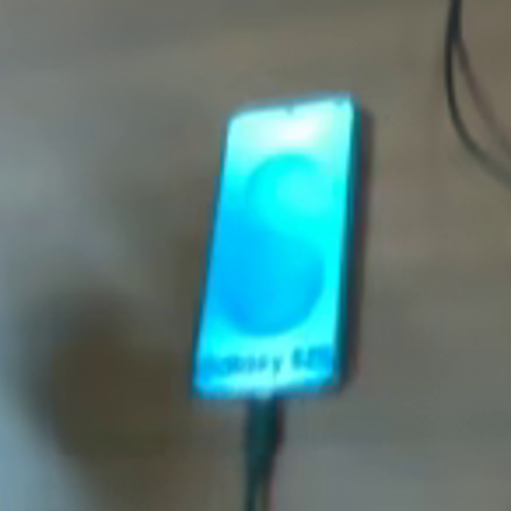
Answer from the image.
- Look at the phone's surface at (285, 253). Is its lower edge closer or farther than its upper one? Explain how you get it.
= Normal (right, down, forward): (-0.41, -0.44, -0.80)
Result: Closer.
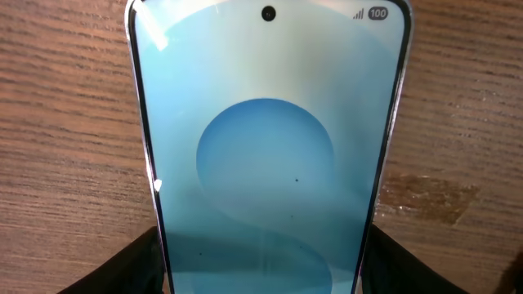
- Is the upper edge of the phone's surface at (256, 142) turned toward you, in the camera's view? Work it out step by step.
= Normal (right, down, forward): (0.02, 0.35, -0.94)
Result: Yep.
